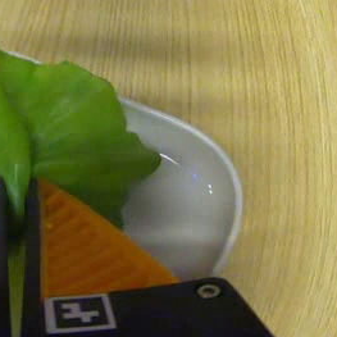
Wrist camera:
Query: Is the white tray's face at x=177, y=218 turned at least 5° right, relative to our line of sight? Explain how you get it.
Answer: Normal (right, down, forward): x=0.20, y=-0.20, z=-0.96
Result: Yep
